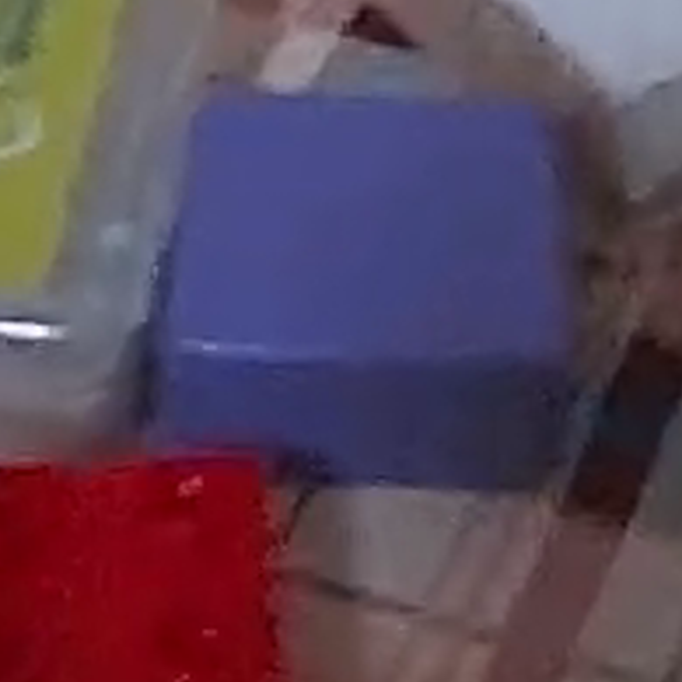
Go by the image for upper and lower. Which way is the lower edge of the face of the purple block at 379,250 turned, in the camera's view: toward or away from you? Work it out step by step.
Normal (right, down, forward): (0.01, -0.66, -0.75)
Result: Toward
